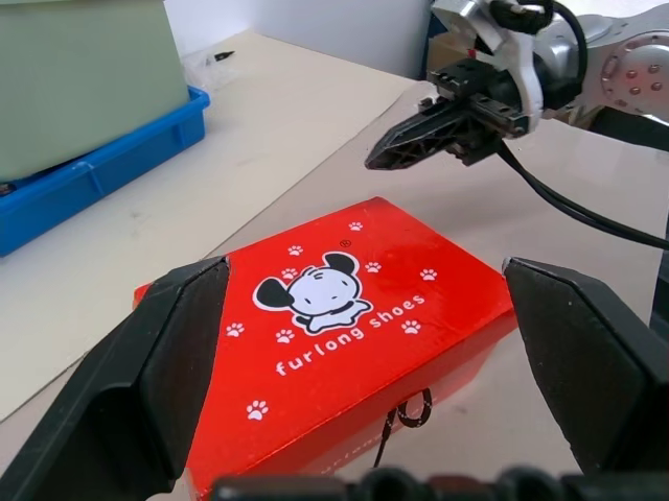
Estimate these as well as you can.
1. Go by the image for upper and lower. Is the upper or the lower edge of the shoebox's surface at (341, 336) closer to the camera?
lower
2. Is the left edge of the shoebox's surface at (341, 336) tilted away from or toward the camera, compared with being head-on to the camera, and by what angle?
toward by 1 degree
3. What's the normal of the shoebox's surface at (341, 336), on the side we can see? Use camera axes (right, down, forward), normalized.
(0.00, -0.71, -0.71)
